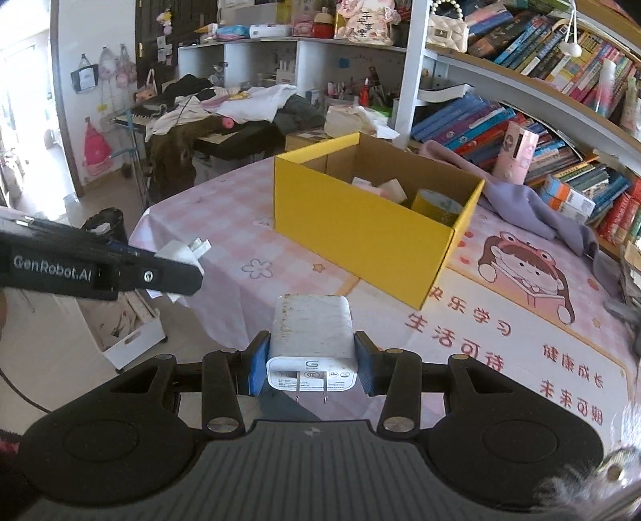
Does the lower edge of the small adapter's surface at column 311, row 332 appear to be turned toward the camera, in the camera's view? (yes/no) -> yes
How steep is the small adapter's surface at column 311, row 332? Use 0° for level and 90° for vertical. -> 9°
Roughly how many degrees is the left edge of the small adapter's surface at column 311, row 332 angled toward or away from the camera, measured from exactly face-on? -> toward by 1°
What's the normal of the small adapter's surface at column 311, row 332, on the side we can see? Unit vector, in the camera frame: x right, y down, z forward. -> x=0.03, y=-0.85, z=-0.53
